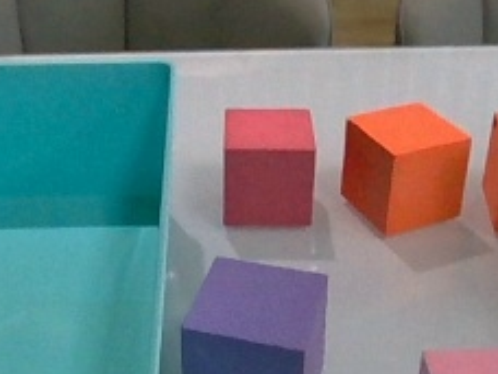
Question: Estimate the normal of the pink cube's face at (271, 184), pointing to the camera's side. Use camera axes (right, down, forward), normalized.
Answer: (0.01, 0.51, -0.86)

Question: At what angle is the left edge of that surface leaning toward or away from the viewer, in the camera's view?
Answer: 2 deg toward

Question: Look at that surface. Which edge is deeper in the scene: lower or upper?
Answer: lower

